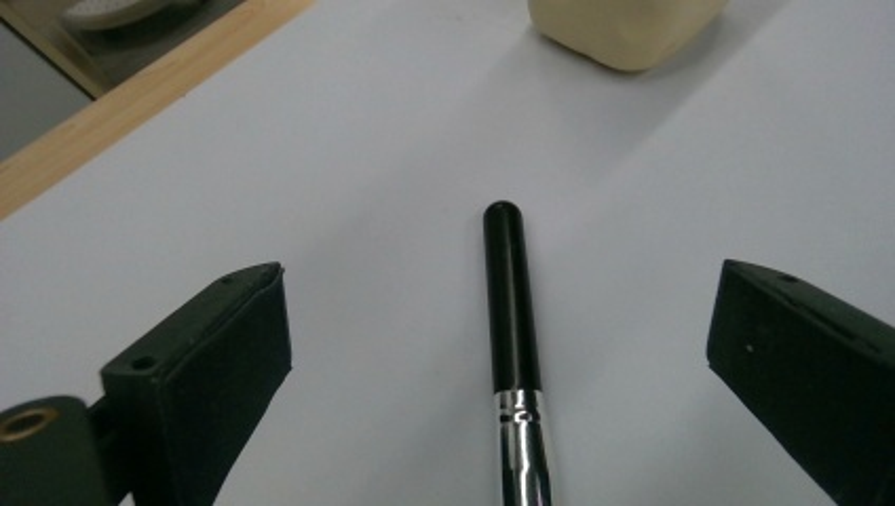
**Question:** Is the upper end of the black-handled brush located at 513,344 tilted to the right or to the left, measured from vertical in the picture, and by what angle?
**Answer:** to the left by 5°

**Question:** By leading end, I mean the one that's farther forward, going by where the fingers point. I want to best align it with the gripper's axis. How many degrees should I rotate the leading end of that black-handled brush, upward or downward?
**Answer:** turn it downward by 43°

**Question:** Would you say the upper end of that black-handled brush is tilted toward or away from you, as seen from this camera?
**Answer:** away from me

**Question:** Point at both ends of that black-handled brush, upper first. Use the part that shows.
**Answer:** 499,201 and 528,505

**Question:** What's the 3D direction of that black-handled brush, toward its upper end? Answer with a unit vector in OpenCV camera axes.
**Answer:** (-0.02, -0.87, 0.49)

